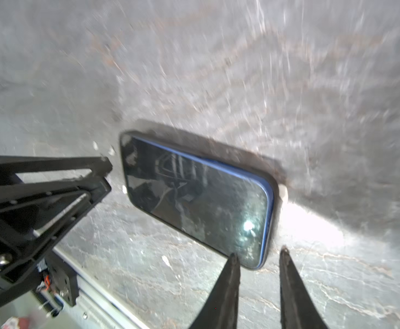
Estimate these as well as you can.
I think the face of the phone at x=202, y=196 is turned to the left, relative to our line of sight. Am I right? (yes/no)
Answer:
Yes.
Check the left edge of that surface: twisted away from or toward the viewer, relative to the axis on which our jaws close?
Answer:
Away from the viewer.
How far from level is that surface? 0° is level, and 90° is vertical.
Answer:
4°.
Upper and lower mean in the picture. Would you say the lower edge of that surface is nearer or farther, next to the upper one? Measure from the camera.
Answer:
Farther.
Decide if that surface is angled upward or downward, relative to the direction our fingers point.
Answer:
Upward.
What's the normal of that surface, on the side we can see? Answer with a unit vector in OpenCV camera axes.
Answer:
x=-0.66, y=0.30, z=-0.69
